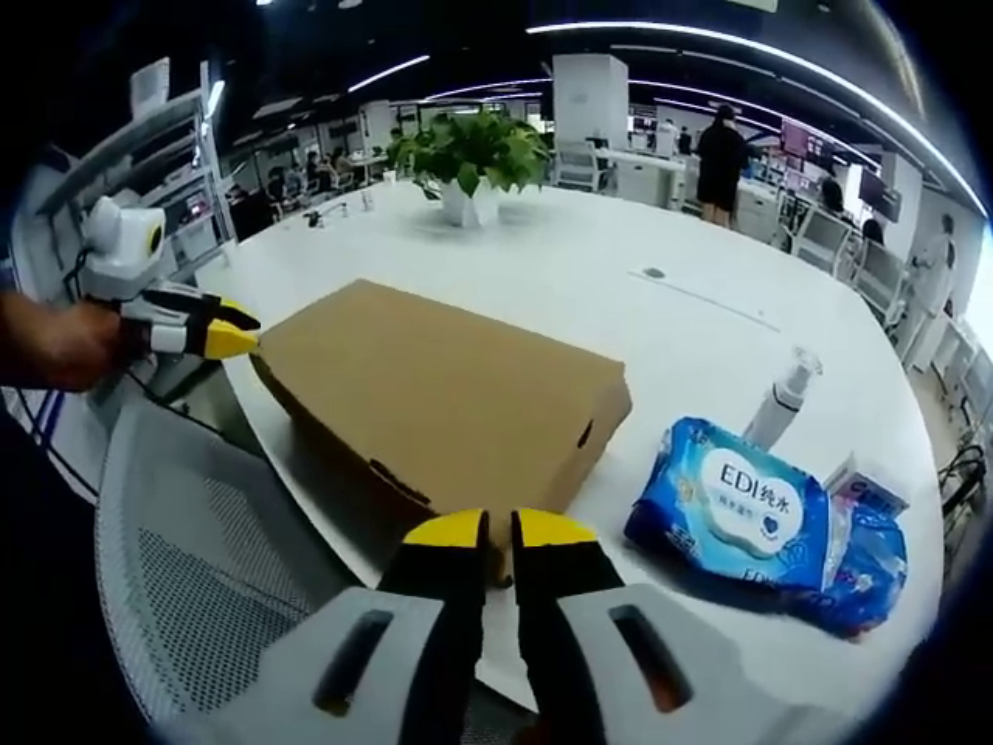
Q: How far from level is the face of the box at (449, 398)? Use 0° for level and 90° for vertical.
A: 3 degrees
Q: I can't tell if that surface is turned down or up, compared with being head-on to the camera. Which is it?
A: Up
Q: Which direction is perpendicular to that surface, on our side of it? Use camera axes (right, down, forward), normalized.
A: x=-0.04, y=-0.76, z=-0.65
